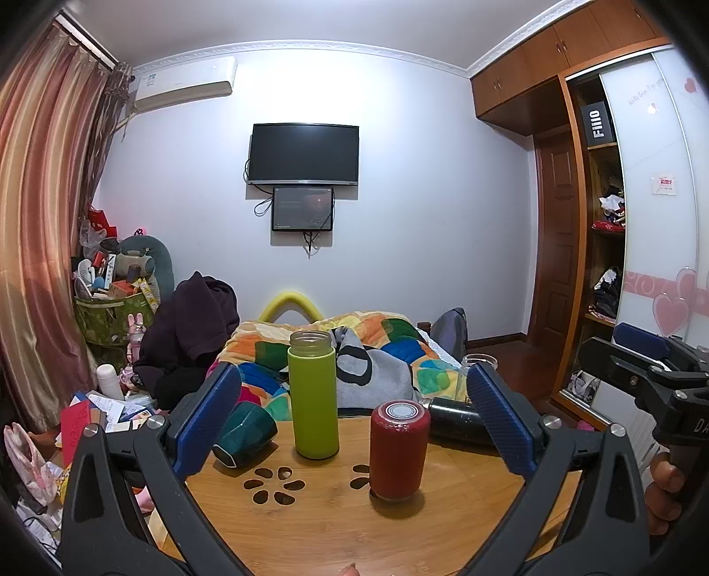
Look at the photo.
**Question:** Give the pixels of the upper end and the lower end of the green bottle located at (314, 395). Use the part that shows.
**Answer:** (312, 331) and (318, 459)

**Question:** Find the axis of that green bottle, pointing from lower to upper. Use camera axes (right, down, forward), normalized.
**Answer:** x=0.01, y=-1.00, z=-0.08

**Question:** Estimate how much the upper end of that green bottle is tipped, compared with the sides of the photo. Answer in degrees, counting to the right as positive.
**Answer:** -3

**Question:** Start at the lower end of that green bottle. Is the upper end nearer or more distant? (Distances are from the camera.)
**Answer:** nearer

